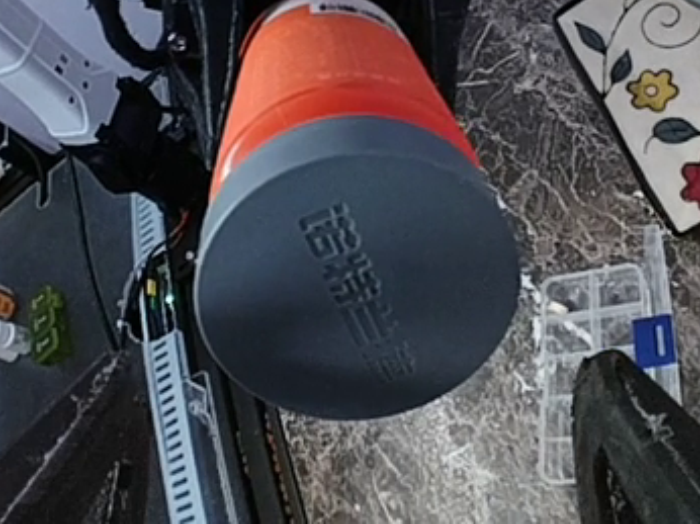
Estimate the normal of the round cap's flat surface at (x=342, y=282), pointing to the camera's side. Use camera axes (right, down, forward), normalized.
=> (0.06, 0.51, -0.86)
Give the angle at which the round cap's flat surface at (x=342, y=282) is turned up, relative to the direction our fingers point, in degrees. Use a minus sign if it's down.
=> 13
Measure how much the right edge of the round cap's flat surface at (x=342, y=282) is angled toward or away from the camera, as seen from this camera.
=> away by 4 degrees
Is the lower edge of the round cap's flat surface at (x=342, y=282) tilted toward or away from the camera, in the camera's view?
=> away
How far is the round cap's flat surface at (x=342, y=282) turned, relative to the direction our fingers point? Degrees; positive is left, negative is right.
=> -5
